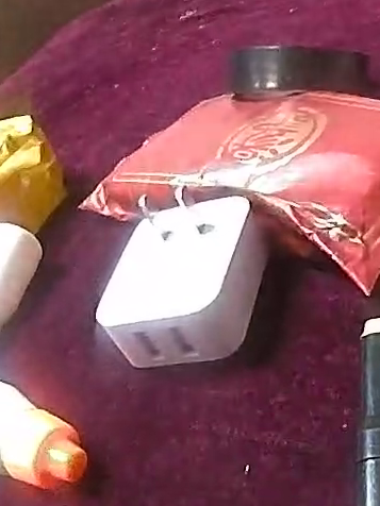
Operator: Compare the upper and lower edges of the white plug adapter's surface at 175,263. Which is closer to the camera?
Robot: Lower.
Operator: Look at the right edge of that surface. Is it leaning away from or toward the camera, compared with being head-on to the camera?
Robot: Toward.
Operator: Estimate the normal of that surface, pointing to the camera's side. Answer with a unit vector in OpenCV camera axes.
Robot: [-0.41, -0.71, -0.58]
